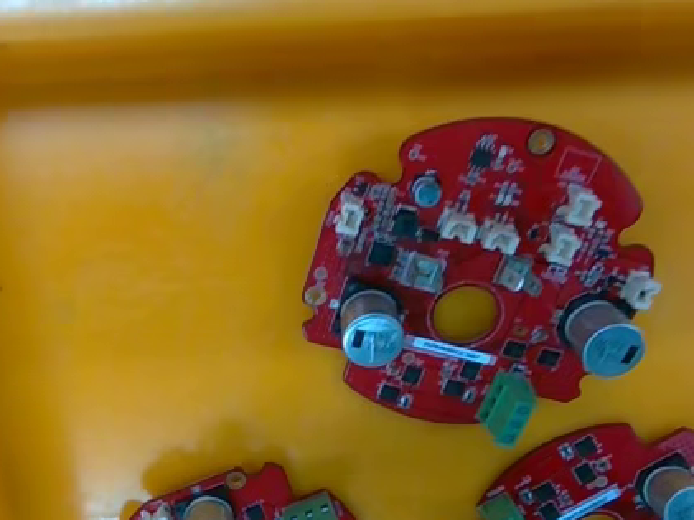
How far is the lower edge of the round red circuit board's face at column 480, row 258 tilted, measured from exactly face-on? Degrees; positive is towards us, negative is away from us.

-23

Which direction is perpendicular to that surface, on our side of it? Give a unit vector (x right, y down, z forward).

[0.07, 0.38, -0.92]

